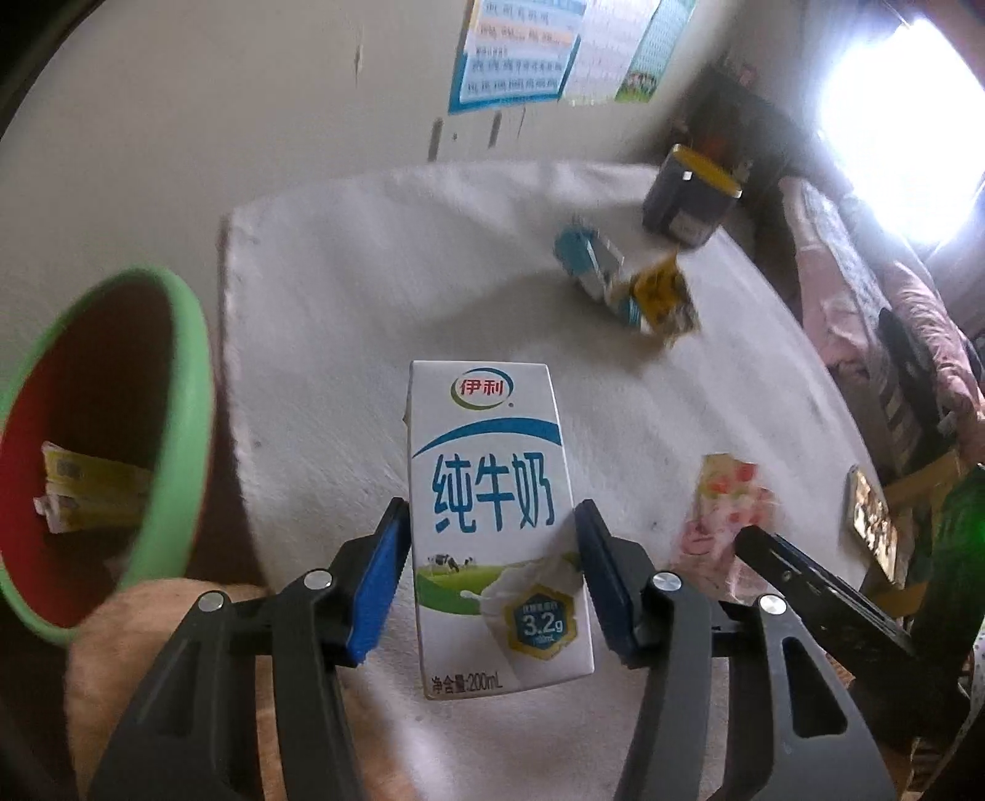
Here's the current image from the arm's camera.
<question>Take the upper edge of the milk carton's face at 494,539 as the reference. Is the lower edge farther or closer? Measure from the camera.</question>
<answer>Closer.</answer>
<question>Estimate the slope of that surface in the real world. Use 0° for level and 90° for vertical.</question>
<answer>6°.</answer>
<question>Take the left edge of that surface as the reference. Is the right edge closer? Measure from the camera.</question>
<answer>No.</answer>
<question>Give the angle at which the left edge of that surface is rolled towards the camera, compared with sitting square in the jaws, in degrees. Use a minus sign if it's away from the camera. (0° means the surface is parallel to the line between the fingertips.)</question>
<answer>7</answer>
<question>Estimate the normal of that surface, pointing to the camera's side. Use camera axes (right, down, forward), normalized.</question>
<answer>[0.14, -0.54, -0.83]</answer>
